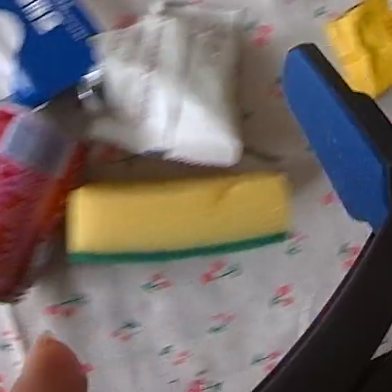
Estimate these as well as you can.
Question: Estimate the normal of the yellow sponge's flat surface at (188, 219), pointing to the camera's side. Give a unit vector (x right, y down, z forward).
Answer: (0.21, -0.05, -0.98)

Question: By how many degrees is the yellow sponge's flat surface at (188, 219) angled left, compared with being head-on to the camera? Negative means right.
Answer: -11

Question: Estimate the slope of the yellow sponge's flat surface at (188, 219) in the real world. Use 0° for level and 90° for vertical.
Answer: 5 degrees

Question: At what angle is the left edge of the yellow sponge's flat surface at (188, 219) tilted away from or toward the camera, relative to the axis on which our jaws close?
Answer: 0 degrees

